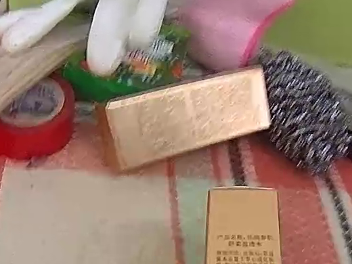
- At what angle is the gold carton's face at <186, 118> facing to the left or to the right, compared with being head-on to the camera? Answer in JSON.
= {"direction": "right", "degrees": 25}
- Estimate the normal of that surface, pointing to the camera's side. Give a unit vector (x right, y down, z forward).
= (0.40, 0.06, -0.92)
